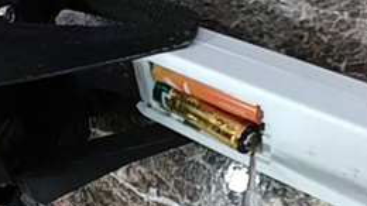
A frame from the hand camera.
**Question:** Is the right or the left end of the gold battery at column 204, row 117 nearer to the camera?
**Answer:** Right

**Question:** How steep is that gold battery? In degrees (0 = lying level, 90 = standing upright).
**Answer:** 1°

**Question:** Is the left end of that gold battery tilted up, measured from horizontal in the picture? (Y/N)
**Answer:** Y

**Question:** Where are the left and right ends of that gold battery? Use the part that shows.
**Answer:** column 154, row 88 and column 255, row 144

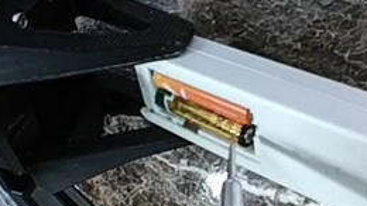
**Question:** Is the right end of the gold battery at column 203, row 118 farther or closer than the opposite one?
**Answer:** Closer

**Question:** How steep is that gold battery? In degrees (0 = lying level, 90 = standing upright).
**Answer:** 5°

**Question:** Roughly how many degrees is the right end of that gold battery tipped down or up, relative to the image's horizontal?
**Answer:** 24° down

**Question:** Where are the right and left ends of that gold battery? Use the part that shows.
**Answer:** column 253, row 140 and column 155, row 96

